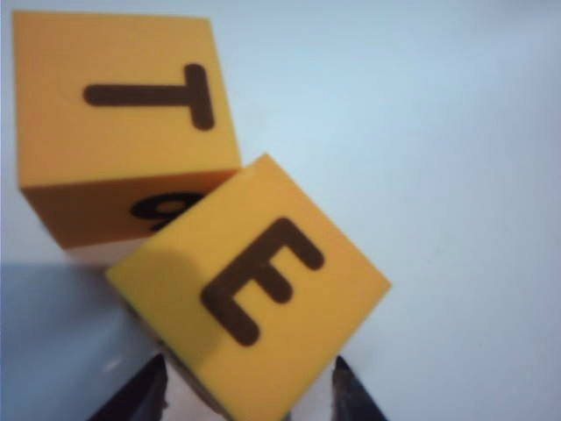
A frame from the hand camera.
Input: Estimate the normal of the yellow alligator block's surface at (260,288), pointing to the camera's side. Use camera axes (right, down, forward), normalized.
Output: [0.29, -0.34, -0.90]
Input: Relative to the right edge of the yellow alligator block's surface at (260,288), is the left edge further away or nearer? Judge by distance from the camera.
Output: nearer
